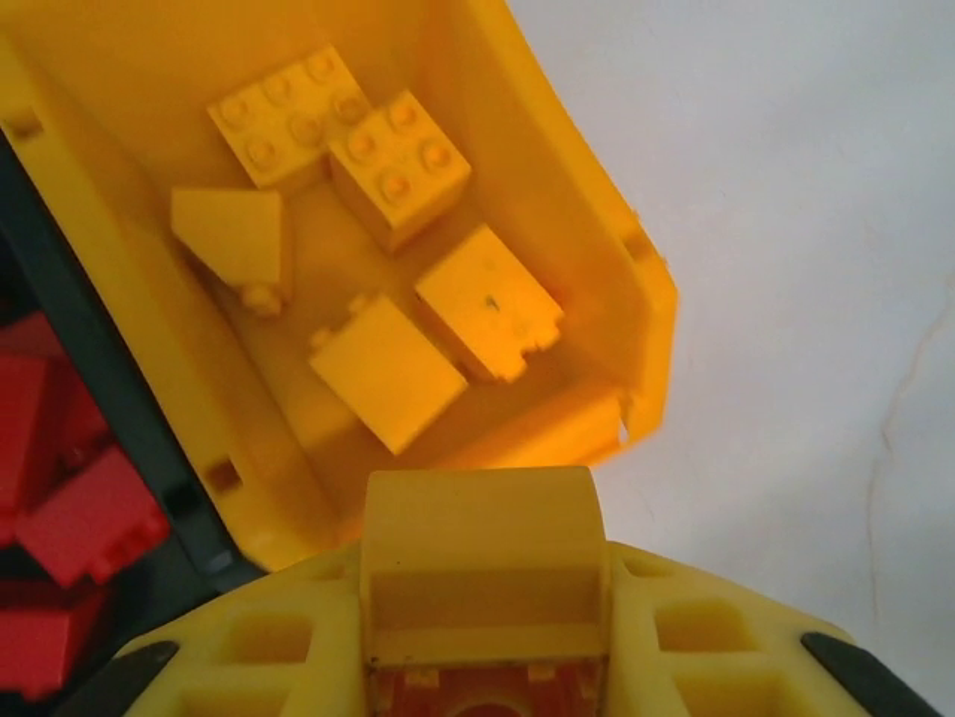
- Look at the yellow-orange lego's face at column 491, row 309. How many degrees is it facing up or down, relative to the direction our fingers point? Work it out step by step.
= Normal (right, down, forward): [0.16, -0.06, -0.99]
Fingers: [0.01, -0.43, 0.90]
Result: Up by 29 degrees
